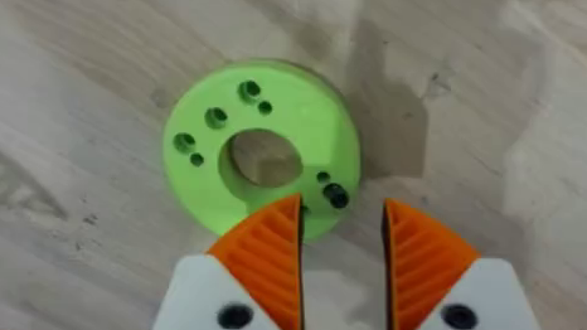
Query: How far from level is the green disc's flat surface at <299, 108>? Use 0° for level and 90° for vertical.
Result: 1°
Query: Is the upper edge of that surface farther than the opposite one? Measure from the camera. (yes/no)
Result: no
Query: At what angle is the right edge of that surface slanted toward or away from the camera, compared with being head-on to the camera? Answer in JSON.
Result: {"direction": "toward", "degrees": 5}
